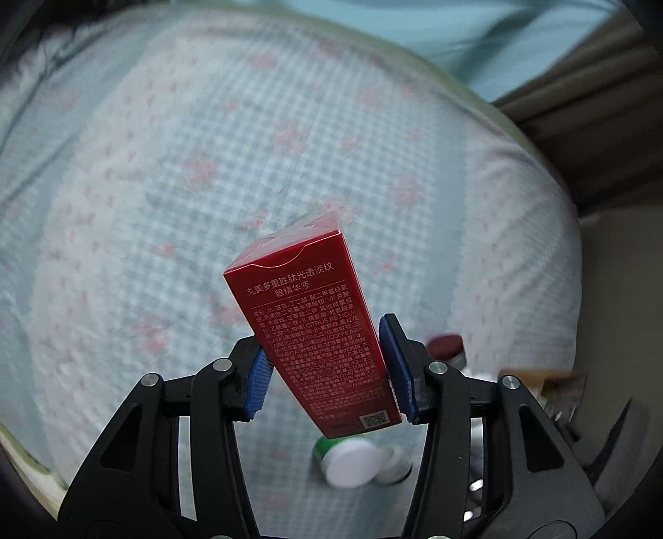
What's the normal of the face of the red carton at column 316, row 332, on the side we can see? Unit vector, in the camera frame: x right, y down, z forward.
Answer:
(0.01, 0.31, -0.95)
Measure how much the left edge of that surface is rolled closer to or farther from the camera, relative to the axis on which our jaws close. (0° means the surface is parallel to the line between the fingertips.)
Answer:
0 degrees
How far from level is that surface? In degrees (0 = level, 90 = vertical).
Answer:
30 degrees
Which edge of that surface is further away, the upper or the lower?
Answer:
lower
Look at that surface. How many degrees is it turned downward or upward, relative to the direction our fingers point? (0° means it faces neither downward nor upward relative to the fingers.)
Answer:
1 degree down
